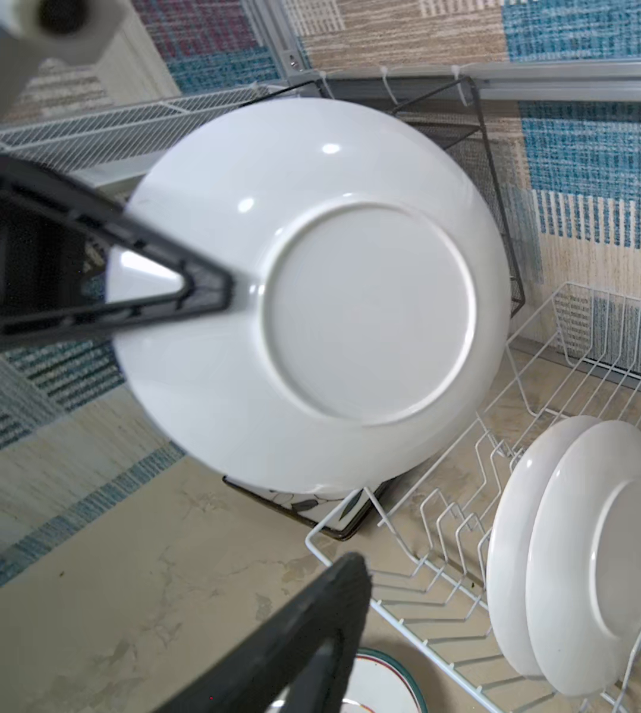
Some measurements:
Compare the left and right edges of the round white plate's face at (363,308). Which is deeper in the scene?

Right

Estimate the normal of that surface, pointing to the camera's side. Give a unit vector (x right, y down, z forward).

[0.14, 0.15, -0.98]

